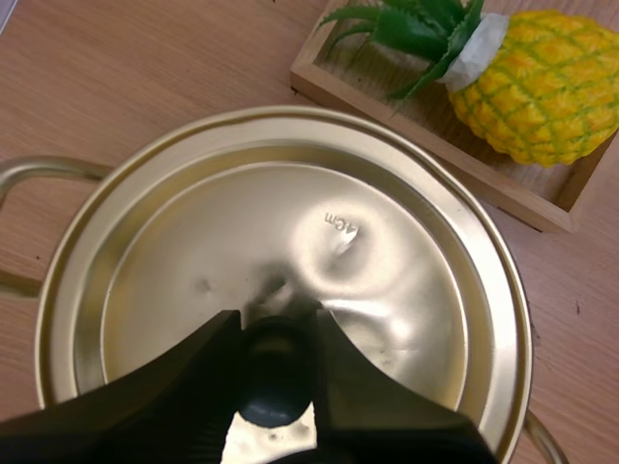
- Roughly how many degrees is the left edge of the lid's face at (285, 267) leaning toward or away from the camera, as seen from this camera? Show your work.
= Normal (right, down, forward): [-0.03, 0.04, -1.00]
Result: 5 degrees away from the camera.
